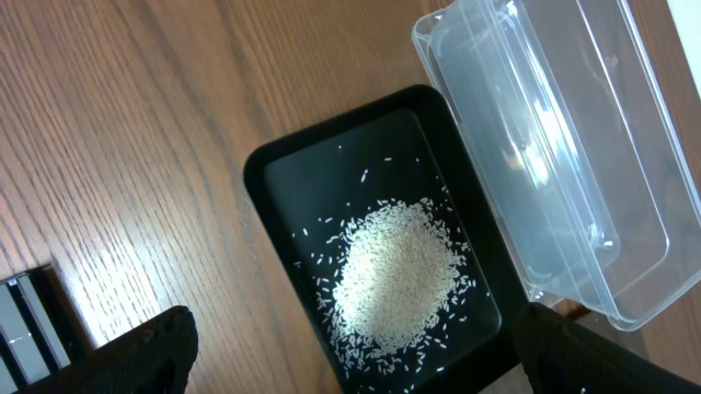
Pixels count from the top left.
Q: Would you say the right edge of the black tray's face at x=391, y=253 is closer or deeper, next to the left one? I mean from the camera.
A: Deeper
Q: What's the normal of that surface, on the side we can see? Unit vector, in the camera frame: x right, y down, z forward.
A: (0.26, -0.03, -0.97)
